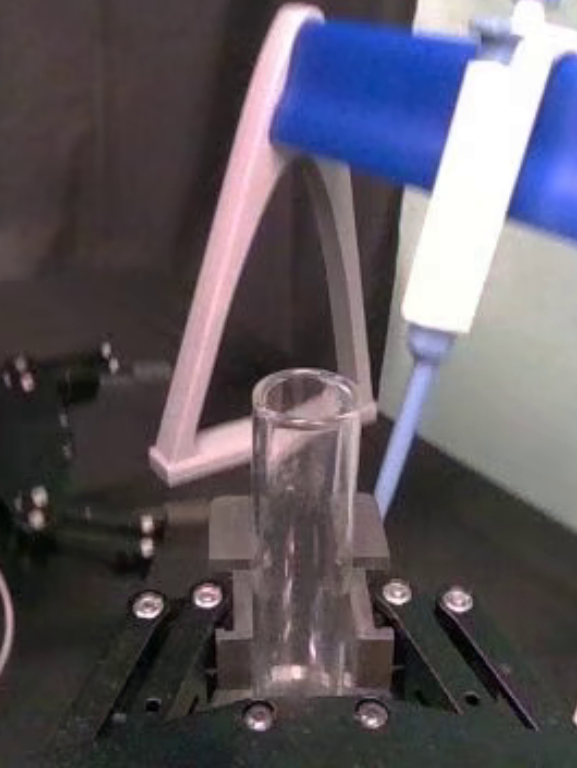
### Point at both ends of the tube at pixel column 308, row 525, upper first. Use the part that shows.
column 313, row 370 and column 302, row 697

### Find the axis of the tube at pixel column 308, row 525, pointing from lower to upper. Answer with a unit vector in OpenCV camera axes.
x=0.03, y=-0.95, z=-0.31

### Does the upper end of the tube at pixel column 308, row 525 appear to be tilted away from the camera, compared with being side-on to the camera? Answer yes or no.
No

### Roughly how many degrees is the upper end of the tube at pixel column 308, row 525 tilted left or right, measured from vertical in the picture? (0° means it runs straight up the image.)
2° right

